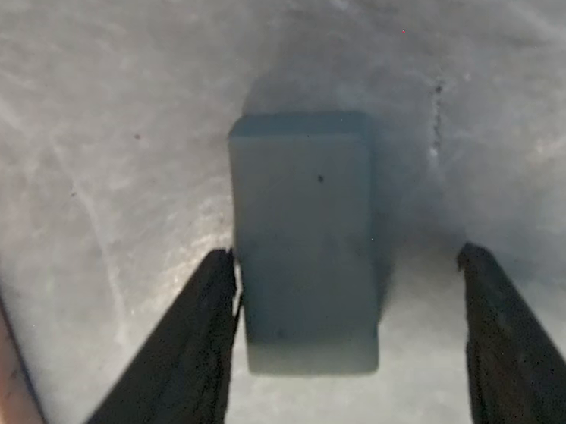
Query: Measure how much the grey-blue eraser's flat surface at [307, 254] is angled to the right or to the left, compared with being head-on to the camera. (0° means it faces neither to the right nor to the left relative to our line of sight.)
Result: Left by 4 degrees.
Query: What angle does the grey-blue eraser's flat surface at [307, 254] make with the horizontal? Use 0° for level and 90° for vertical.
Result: 6 degrees.
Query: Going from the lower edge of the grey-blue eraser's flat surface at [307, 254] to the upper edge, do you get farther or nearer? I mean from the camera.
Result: Nearer.
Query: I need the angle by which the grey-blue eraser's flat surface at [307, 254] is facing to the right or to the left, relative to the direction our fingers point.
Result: Right by 1 degree.
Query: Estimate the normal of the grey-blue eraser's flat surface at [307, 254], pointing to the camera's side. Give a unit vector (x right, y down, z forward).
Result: x=-0.11, y=0.44, z=-0.89
